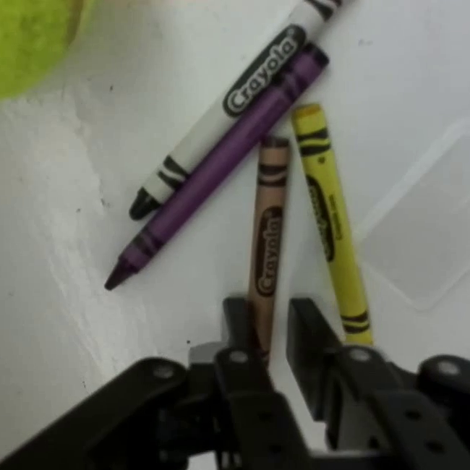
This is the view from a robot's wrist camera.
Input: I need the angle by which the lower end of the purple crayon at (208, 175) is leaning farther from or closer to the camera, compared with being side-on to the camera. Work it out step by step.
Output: Ends: lower (107, 289); upper (320, 49)
Axis, upper to lower (right, down, forward): (-0.68, 0.73, 0.11)
Result: 4° farther from the camera
